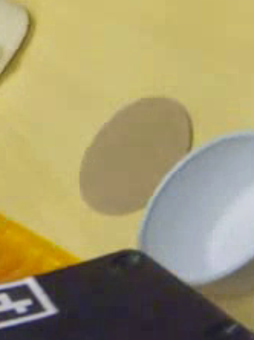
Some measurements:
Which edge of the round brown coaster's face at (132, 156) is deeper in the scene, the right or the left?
the left edge

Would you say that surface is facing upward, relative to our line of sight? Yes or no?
yes

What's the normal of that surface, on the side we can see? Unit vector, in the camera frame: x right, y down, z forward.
x=-0.62, y=-0.35, z=-0.70

